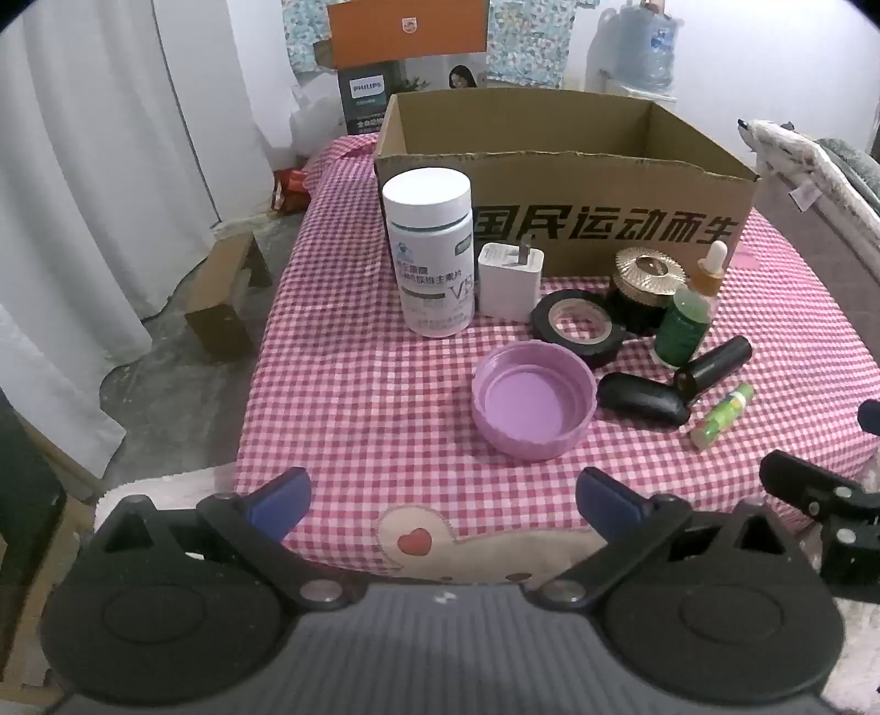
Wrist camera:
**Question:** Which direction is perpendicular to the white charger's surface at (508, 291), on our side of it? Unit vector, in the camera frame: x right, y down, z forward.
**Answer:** x=-0.22, y=0.73, z=-0.65

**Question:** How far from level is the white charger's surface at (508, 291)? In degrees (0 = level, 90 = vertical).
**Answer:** 88 degrees.

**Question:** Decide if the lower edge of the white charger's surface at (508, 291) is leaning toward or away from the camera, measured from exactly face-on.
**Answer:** Away.

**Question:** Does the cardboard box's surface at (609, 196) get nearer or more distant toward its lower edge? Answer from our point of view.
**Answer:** More distant.

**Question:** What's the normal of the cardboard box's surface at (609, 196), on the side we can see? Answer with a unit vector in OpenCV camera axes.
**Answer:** x=0.05, y=0.77, z=-0.64

